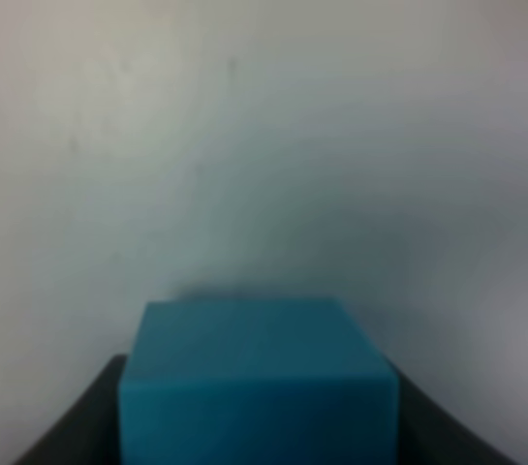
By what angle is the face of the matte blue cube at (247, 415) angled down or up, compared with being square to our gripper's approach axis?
14° up
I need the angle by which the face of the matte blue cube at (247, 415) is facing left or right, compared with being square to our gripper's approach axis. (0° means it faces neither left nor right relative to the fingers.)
2° right
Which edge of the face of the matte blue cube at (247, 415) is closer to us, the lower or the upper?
The upper edge
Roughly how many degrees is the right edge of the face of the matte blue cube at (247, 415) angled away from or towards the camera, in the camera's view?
7° away from the camera
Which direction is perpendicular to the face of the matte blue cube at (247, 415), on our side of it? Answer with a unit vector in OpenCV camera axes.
[0.13, 0.14, -0.98]
